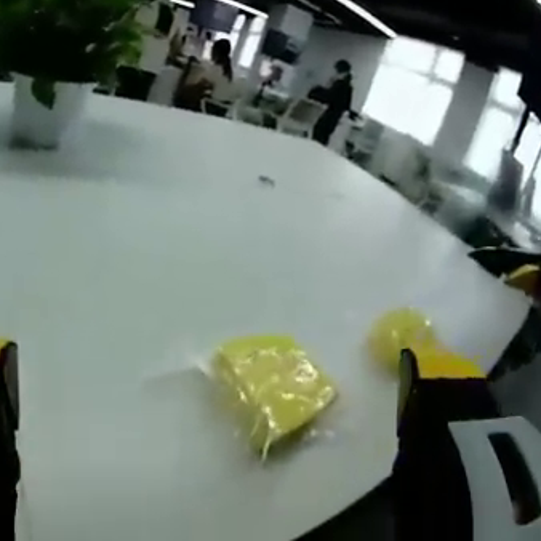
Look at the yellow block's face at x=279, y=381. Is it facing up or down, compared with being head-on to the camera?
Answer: Up
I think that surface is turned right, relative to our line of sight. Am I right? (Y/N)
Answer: Y
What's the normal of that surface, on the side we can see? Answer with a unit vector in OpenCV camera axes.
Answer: (0.41, -0.75, -0.52)
